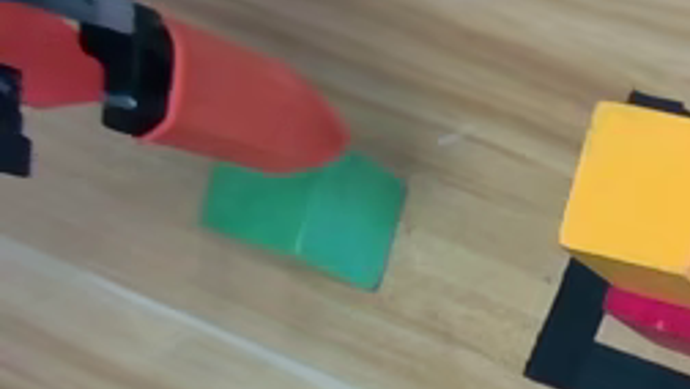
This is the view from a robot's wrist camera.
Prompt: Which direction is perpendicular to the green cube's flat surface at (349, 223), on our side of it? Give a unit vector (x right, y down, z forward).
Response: (0.75, 0.15, -0.65)

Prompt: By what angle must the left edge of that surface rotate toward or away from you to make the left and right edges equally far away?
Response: turn it away from me by 49°

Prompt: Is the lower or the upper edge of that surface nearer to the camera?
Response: upper

